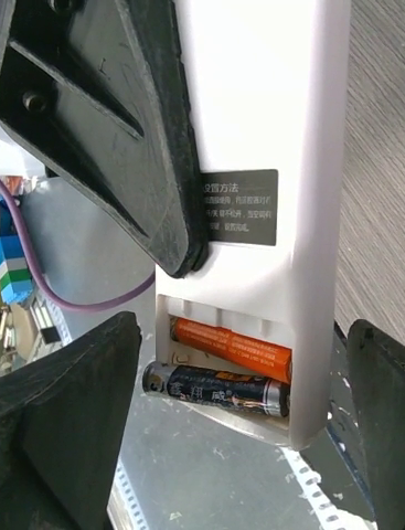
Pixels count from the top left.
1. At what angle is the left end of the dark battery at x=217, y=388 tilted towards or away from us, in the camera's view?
Away from us by 38 degrees.
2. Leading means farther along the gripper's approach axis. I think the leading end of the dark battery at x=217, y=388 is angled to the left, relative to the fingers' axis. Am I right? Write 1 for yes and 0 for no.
1
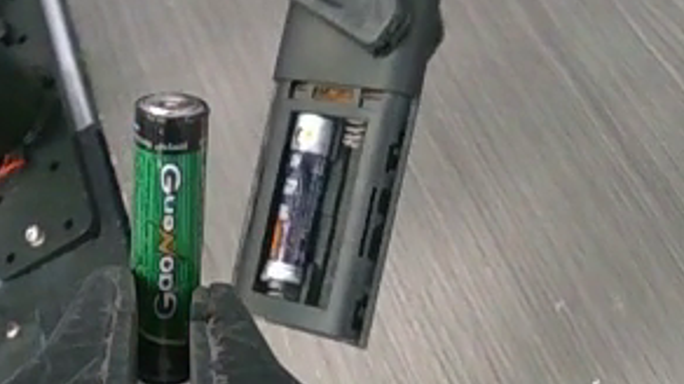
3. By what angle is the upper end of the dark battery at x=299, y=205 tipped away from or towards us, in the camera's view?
Away from us by 4 degrees.
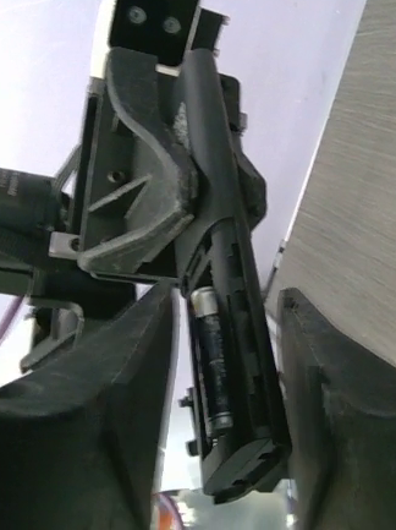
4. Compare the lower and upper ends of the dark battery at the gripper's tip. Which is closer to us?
The lower end.
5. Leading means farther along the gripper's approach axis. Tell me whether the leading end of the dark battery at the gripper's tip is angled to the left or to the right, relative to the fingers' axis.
To the left.
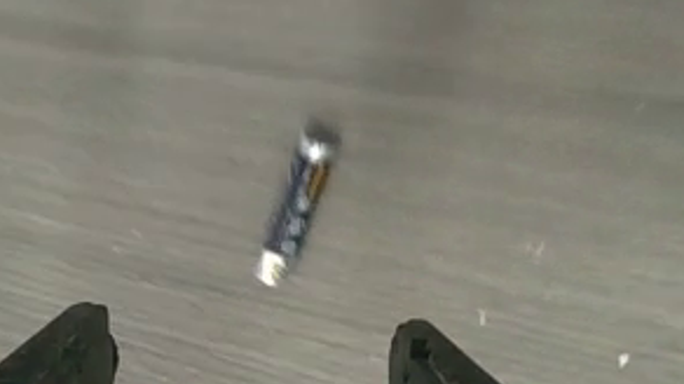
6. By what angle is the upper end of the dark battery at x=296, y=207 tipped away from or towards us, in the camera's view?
Towards us by 20 degrees.
